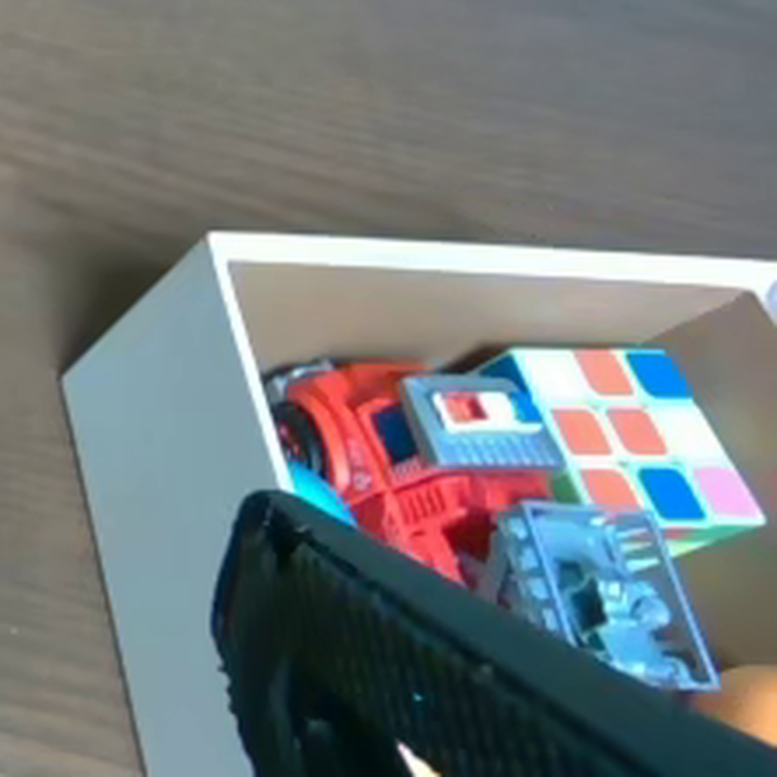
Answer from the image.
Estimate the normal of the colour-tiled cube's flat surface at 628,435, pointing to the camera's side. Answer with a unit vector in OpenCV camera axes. x=0.54, y=-0.42, z=-0.73
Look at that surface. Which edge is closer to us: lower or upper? lower
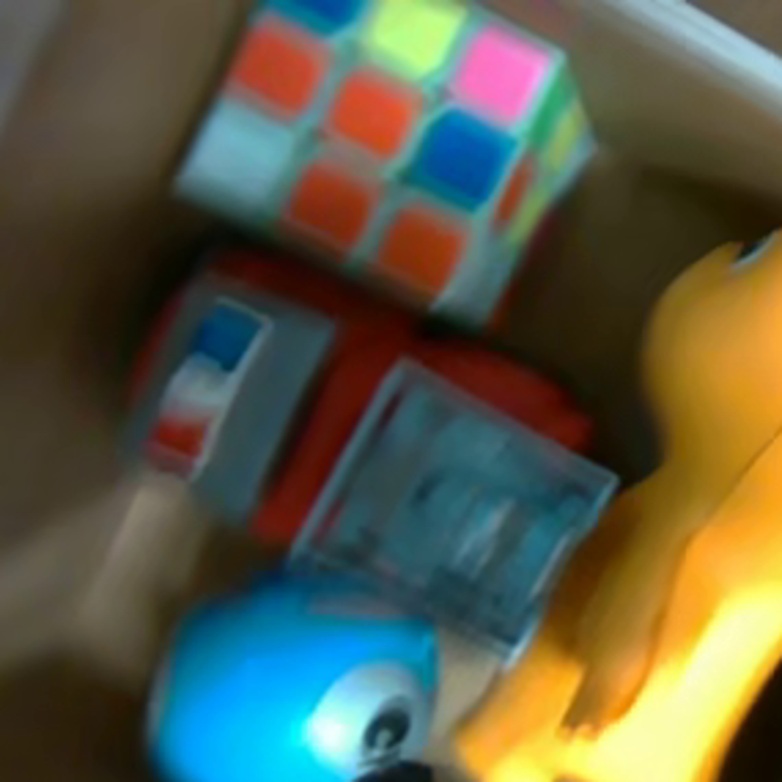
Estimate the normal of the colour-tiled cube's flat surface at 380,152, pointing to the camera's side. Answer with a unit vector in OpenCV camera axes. x=-0.30, y=0.01, z=-0.95
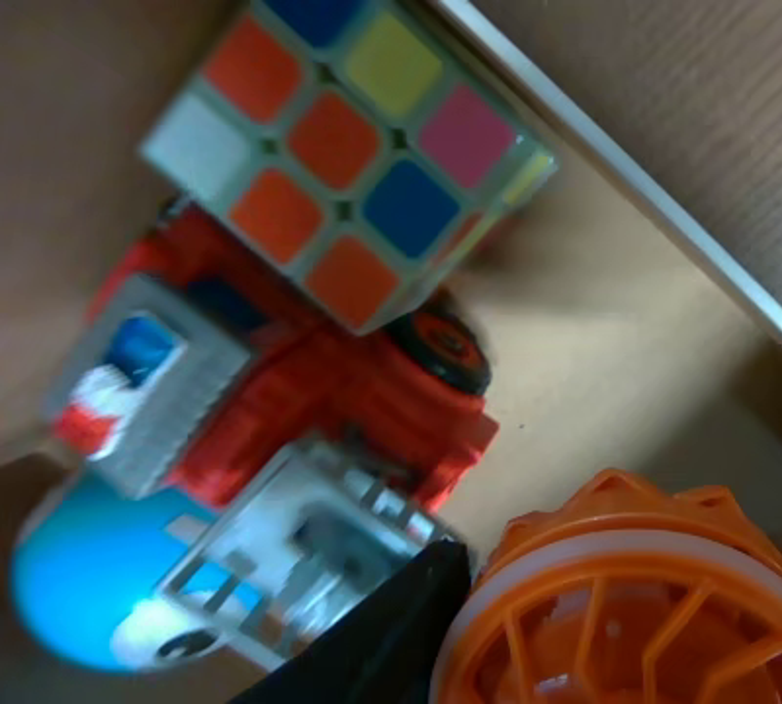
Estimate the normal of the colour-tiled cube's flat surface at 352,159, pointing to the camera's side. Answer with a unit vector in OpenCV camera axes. x=-0.36, y=0.24, z=-0.90
